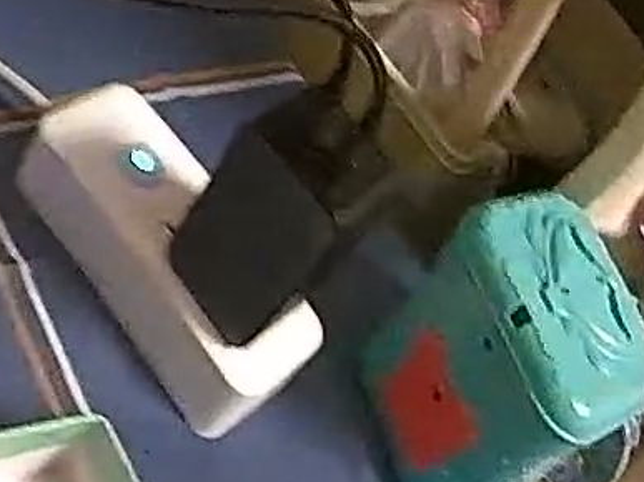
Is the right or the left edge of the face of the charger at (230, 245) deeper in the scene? Left.
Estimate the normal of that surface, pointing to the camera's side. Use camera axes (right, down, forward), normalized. x=-0.53, y=0.40, z=-0.74
